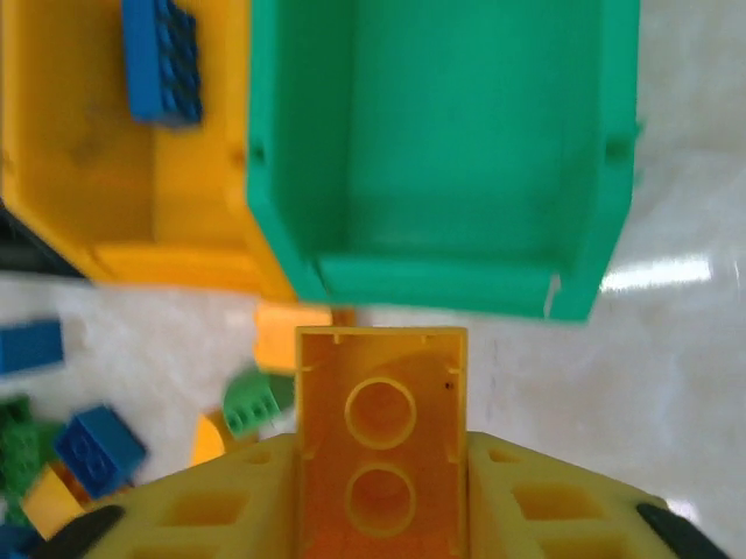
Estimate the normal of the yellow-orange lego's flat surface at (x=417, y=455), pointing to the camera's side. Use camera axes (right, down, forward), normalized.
[-0.13, -0.21, -0.97]
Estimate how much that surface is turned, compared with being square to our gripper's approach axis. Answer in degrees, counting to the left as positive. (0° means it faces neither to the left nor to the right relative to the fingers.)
9
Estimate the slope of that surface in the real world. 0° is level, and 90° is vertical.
19 degrees
